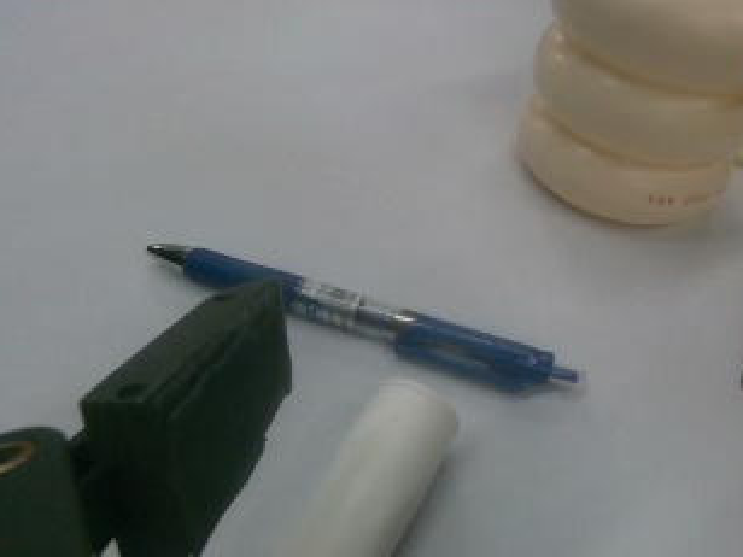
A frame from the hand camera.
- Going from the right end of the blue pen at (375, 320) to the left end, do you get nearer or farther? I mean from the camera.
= farther
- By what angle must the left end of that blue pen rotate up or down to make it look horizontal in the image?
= turn it 19 degrees down
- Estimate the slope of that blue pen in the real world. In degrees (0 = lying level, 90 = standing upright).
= 1 degree
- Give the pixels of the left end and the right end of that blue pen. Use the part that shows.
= (150, 241) and (580, 391)
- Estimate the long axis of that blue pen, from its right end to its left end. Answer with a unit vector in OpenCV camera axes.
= (-0.91, -0.32, 0.25)
